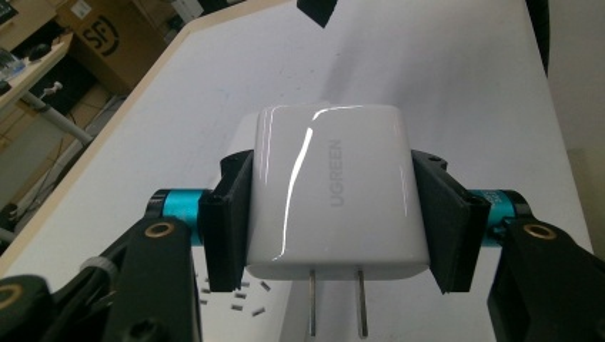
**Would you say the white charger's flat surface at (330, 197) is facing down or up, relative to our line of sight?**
Up

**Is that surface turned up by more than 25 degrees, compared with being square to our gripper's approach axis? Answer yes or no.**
Yes

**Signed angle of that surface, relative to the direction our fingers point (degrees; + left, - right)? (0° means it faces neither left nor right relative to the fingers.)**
1

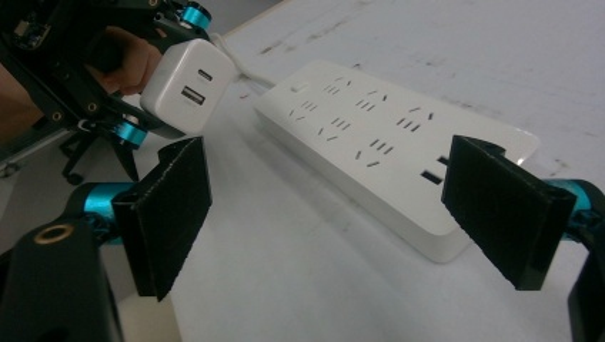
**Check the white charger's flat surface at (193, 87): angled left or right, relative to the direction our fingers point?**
Right

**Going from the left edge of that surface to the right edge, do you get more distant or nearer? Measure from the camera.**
More distant

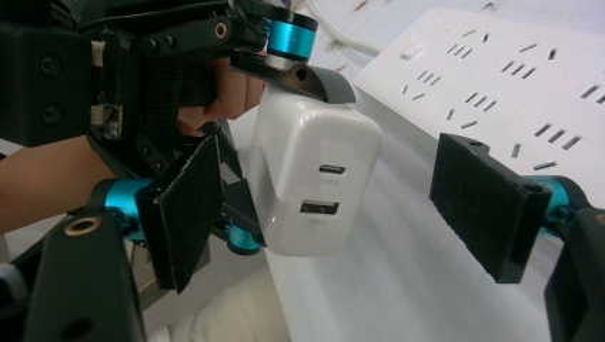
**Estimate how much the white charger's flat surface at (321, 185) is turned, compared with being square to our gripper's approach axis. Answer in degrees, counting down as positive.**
6

